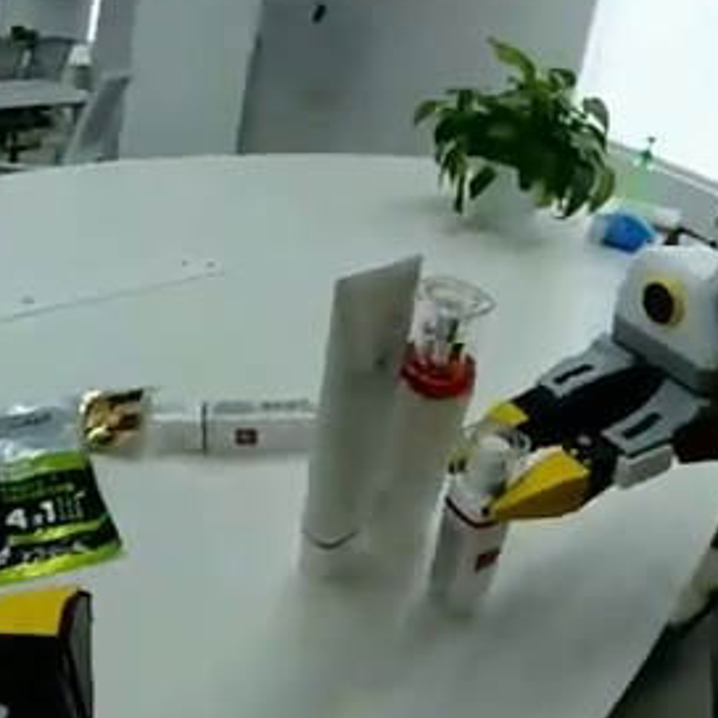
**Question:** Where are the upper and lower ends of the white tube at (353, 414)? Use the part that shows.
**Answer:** (384, 250) and (326, 577)

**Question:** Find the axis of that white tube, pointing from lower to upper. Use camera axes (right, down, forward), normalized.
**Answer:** x=0.15, y=-0.85, z=-0.50

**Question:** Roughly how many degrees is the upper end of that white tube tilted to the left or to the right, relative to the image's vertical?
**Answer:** Right by 10°.

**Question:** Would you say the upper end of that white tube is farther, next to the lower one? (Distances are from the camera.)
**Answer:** No.

